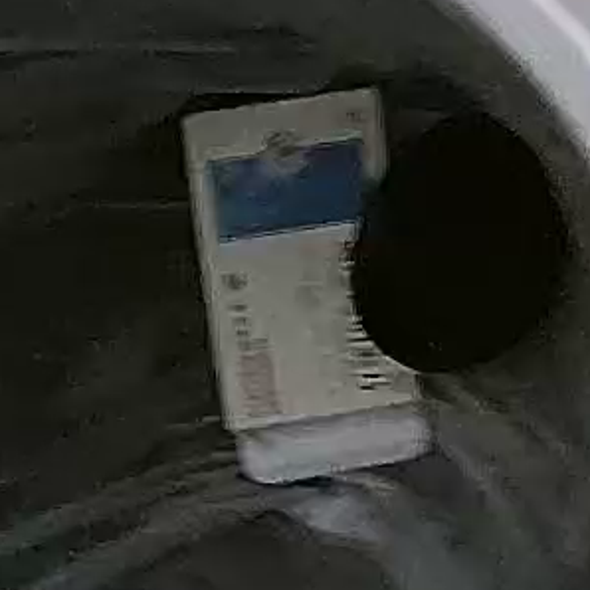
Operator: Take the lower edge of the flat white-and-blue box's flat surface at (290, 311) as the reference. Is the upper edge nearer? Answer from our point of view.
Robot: Yes.
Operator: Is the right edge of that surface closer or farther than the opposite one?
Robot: Closer.
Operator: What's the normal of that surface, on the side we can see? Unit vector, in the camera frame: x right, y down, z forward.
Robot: [-0.16, 0.17, -0.97]
